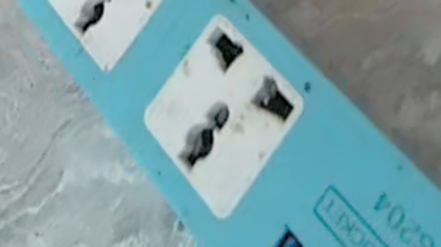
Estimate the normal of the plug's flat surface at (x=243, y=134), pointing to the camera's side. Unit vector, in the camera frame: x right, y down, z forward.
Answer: (-0.42, -0.17, -0.89)
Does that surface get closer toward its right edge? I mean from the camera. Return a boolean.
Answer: True
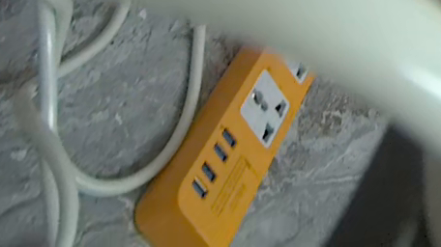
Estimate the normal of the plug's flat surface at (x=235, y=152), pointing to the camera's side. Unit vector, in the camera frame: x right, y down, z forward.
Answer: (0.68, -0.22, -0.70)
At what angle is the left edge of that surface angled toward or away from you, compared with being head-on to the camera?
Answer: Toward by 45 deg
